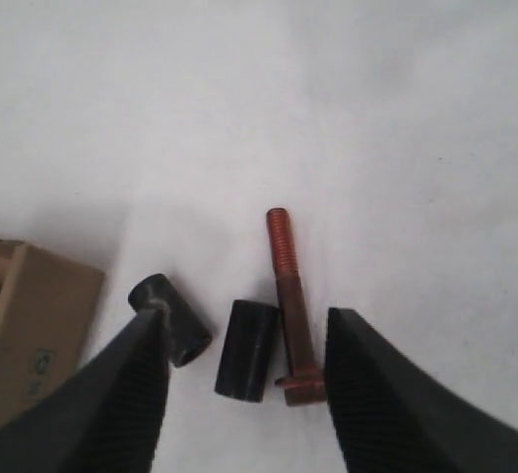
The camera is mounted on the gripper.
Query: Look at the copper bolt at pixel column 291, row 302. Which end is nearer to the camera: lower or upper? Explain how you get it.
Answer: Ends: upper column 275, row 208; lower column 308, row 404
Axis, lower to upper (right, down, forward): x=-0.13, y=-0.92, z=0.38
Result: The lower end
